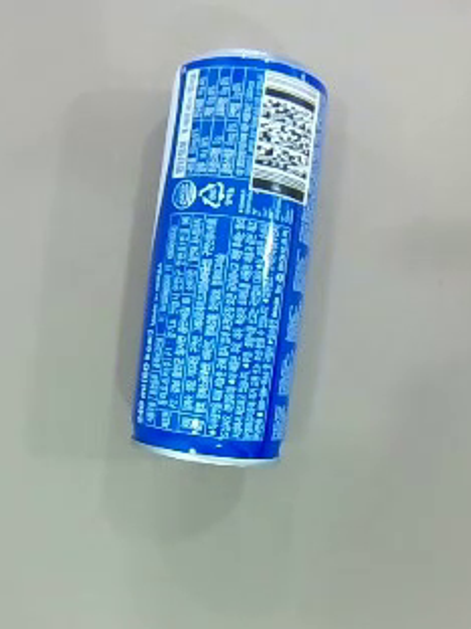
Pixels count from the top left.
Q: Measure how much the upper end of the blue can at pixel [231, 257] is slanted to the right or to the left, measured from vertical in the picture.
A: to the right by 7°
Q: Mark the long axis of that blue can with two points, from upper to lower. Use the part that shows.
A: [255, 52] and [206, 462]
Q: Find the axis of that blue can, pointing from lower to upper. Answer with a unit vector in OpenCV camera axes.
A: (0.12, -0.99, 0.05)
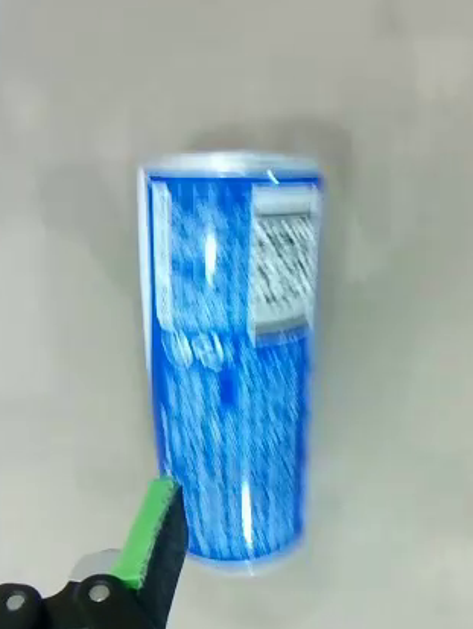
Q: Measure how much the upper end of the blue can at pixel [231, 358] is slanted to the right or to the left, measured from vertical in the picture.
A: to the left by 3°
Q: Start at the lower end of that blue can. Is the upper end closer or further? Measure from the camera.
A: closer
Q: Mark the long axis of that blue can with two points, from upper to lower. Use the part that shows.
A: [224, 152] and [249, 564]
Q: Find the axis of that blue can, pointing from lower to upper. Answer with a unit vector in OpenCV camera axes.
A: (-0.05, -0.95, -0.31)
